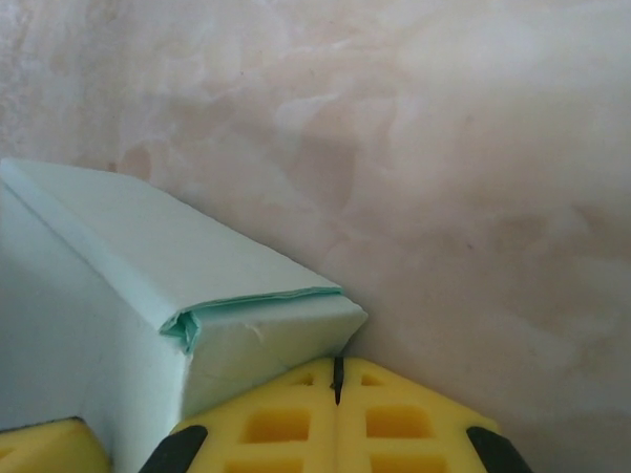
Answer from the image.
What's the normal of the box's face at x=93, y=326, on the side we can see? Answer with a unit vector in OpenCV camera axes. [-0.63, 0.01, -0.77]
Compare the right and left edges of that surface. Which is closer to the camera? The right edge
